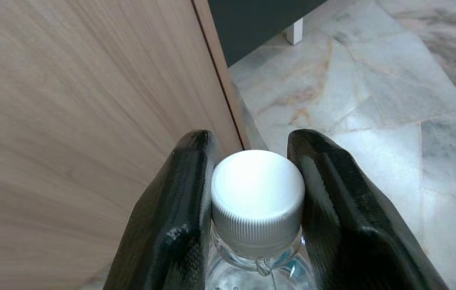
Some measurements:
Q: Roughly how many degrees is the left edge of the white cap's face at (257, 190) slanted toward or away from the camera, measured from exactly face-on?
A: away by 2 degrees
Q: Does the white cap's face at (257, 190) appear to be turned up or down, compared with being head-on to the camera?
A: up
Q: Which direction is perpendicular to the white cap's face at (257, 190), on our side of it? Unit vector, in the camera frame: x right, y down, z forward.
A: [-0.10, -0.75, -0.66]
